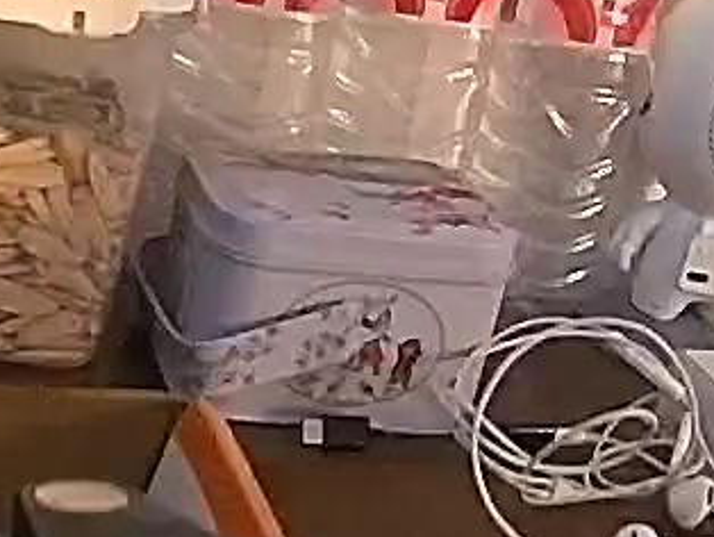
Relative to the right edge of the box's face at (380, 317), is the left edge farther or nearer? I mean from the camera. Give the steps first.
Normal (right, down, forward): x=0.39, y=0.18, z=-0.90
Result: nearer

